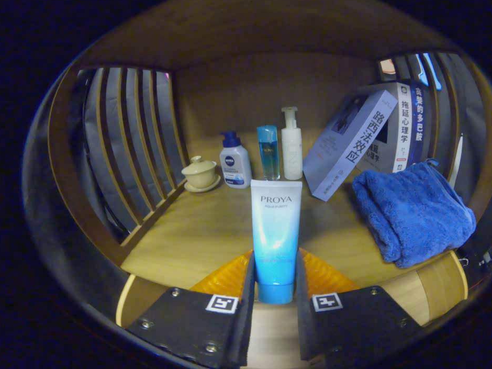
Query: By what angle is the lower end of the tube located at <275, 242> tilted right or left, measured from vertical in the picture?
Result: Left by 2°
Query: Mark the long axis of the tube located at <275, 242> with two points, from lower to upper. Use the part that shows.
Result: <273, 303> and <277, 180>
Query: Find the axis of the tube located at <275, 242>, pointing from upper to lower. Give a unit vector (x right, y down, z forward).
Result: [-0.05, 0.99, -0.15]
